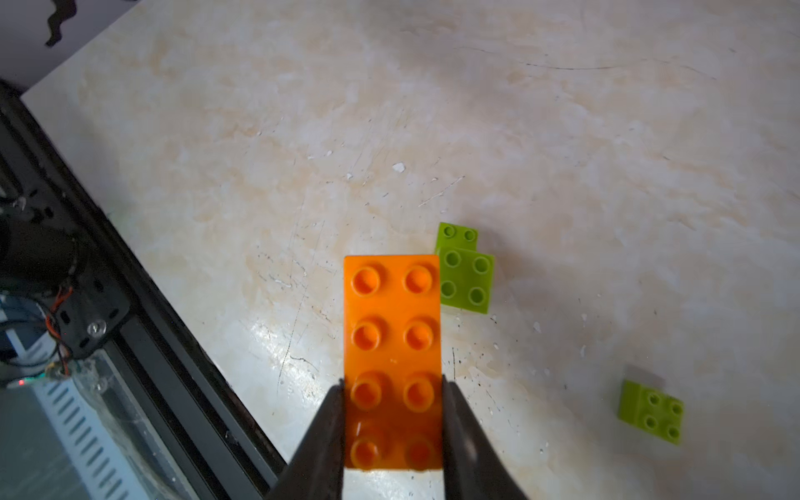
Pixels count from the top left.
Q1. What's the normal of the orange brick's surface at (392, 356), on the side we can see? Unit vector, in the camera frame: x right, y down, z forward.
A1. x=0.02, y=-0.10, z=-1.00

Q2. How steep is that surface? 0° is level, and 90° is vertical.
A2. 8 deg

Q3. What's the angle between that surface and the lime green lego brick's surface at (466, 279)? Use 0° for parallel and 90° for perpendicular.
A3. 5 deg

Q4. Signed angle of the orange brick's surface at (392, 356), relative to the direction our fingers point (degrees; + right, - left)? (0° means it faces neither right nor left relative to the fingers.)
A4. -1

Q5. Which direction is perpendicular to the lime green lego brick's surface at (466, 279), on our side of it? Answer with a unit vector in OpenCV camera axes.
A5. x=-0.02, y=-0.18, z=-0.98

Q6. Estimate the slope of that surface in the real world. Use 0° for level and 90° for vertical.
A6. 3 deg

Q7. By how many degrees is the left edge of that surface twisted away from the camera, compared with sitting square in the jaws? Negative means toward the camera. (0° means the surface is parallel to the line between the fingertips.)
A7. 3

